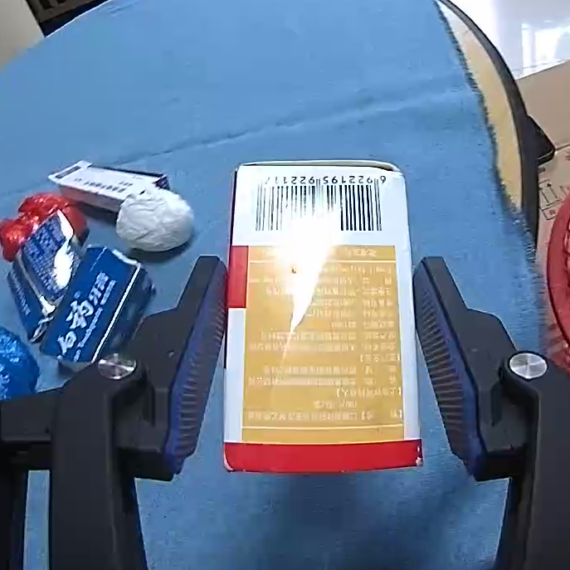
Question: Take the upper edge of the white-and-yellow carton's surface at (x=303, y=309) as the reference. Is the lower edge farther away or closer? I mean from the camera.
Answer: Closer

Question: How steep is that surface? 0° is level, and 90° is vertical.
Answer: 20 degrees

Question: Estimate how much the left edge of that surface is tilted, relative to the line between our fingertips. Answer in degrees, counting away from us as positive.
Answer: 0

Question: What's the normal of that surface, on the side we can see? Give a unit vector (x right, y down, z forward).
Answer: x=-0.04, y=-0.34, z=-0.94

